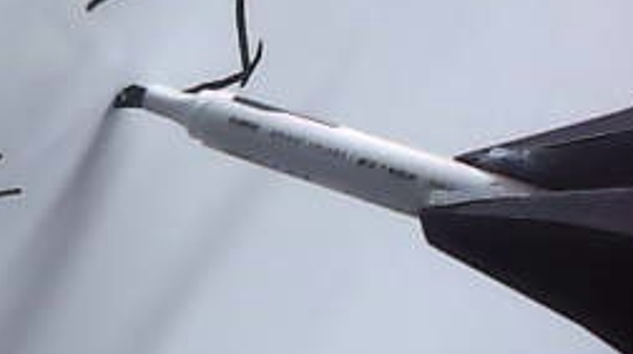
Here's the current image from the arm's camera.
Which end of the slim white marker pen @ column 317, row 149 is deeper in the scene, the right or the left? Left
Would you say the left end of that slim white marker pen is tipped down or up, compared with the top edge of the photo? Up
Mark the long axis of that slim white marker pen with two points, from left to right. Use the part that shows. column 117, row 92 and column 529, row 209
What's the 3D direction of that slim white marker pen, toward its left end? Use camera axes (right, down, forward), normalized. x=-0.91, y=-0.28, z=0.31
